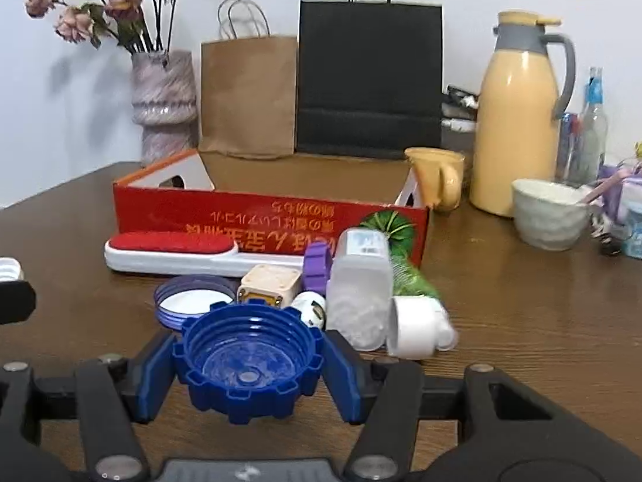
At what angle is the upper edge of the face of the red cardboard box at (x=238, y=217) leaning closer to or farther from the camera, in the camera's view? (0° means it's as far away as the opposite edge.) Closer to the camera by 21 degrees
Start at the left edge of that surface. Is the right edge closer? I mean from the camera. Yes
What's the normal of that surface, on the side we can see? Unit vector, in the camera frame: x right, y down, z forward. x=-0.11, y=0.39, z=-0.91
